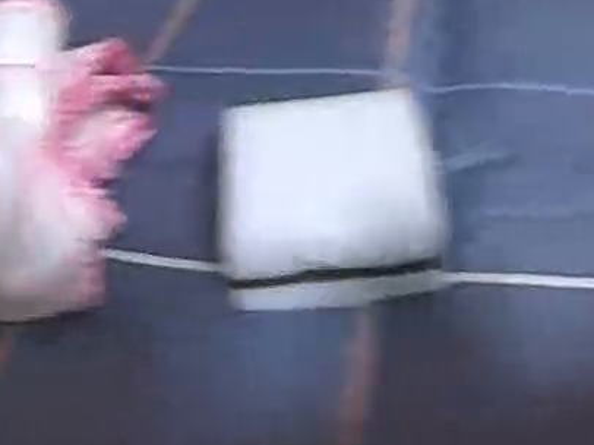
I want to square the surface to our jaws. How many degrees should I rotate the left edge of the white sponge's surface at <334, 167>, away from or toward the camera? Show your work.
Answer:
Normal (right, down, forward): [-0.06, -0.63, -0.77]
Line between the fingertips: [1.00, 0.00, 0.00]
Result: Turn it 4 degrees toward the camera
